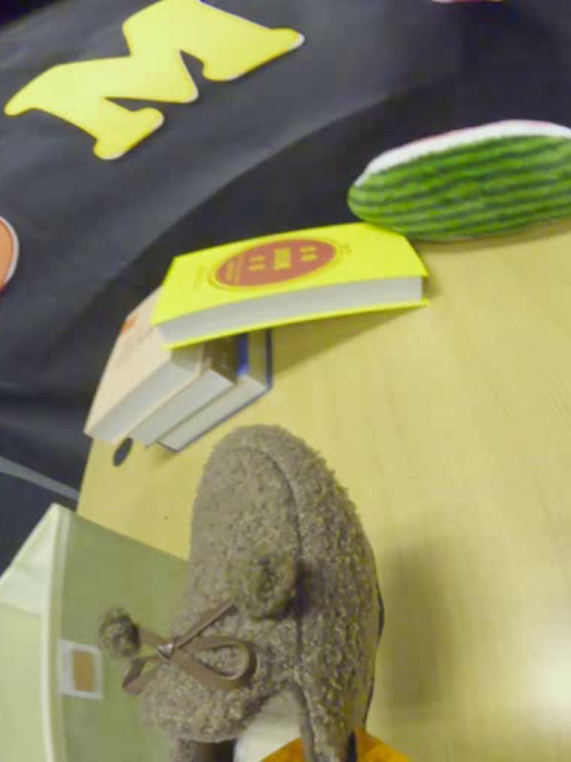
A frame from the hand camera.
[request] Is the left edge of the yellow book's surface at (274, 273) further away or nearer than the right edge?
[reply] further away
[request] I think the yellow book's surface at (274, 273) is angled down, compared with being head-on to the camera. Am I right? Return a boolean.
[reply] false
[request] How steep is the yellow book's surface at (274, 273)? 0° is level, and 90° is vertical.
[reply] 30°
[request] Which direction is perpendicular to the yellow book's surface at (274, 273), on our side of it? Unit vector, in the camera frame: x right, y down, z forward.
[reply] (-0.23, -0.71, -0.67)
